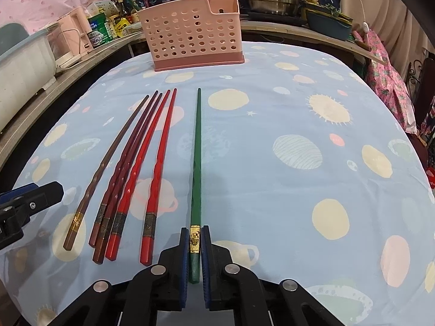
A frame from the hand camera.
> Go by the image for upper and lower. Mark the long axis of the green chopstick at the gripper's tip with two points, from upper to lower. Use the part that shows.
[199, 88] and [193, 283]
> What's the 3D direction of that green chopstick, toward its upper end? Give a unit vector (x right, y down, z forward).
(-0.05, -0.73, 0.68)
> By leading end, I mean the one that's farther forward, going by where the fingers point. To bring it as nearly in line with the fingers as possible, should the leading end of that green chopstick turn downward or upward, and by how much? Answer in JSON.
{"turn": "down", "degrees": 40}
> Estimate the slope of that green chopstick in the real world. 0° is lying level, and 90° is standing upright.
2°
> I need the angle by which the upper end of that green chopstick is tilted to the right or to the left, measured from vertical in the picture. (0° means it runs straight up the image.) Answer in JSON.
{"direction": "right", "degrees": 2}
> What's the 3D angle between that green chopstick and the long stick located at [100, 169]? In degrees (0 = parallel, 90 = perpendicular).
10°
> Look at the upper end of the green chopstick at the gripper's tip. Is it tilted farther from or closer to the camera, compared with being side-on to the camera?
farther
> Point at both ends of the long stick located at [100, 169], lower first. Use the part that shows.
[66, 250] and [148, 95]
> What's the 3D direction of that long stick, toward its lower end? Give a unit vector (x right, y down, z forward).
(-0.13, 0.76, -0.63)
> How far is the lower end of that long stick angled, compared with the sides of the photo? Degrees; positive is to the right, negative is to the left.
-28
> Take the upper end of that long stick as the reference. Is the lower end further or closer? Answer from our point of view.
closer
